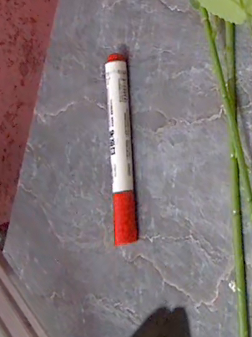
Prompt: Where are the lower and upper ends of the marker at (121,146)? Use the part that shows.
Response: (126,245) and (116,53)

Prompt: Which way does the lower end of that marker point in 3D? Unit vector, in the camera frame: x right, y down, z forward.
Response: (0.09, 0.99, -0.09)

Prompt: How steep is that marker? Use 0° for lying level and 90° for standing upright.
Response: 0°

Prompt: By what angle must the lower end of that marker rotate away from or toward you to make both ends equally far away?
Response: Turn it 7° away from me

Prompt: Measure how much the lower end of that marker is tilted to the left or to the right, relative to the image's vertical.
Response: 3° right

